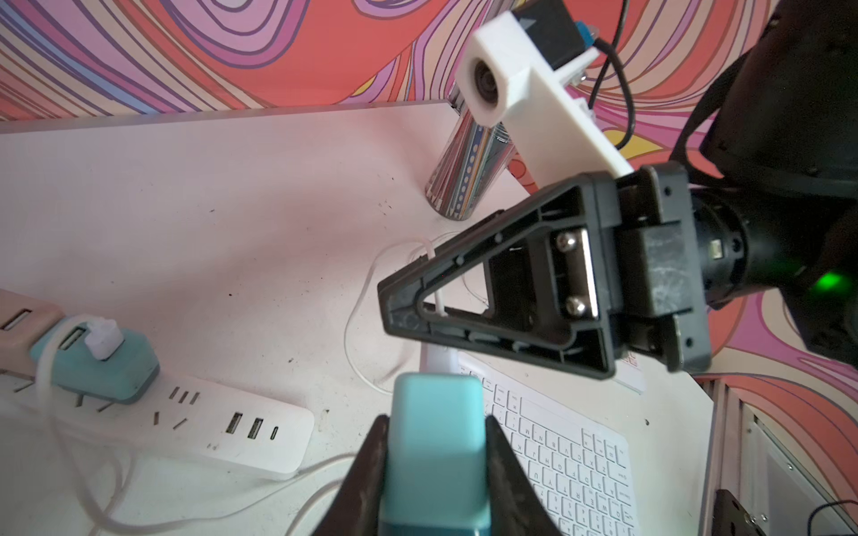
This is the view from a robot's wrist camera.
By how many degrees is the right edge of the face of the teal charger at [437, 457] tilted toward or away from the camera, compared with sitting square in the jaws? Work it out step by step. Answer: Normal (right, down, forward): x=-0.01, y=-0.48, z=-0.88
Line between the fingertips: x=1.00, y=0.00, z=-0.01
Result: 0°
